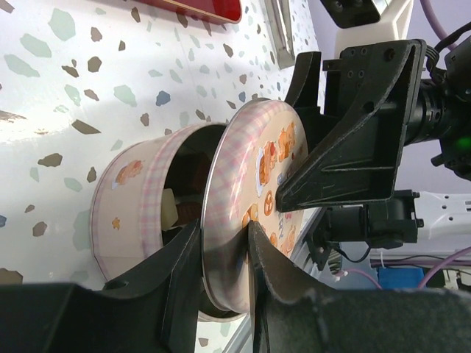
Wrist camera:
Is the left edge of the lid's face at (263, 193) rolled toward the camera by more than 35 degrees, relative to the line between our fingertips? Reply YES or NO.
YES

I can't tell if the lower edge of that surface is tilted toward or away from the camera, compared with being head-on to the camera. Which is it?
away from the camera

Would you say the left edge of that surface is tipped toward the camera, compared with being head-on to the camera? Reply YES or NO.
YES

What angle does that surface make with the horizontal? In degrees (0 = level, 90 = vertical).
18 degrees

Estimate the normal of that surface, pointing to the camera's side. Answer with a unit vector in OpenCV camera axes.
x=0.86, y=0.15, z=-0.48

